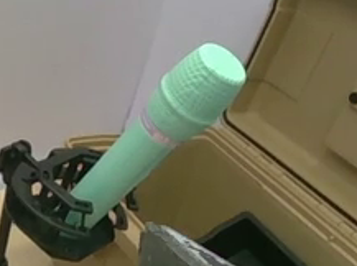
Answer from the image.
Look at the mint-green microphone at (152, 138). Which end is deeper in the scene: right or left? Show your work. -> Ends: left (73, 216); right (236, 57)
Axis, right to left (right, down, forward): [-0.60, 0.59, 0.54]
Result: Left.
